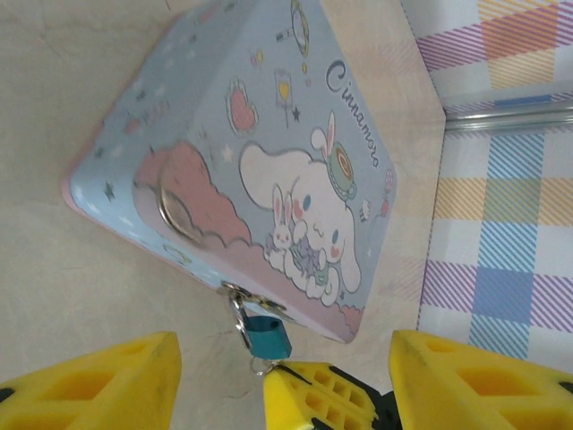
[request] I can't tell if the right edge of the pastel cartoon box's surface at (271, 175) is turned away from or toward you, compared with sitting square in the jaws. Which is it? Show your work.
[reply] Normal (right, down, forward): (0.81, 0.07, -0.58)
Line between the fingertips: (1.00, -0.01, 0.01)
Result: Away from me.
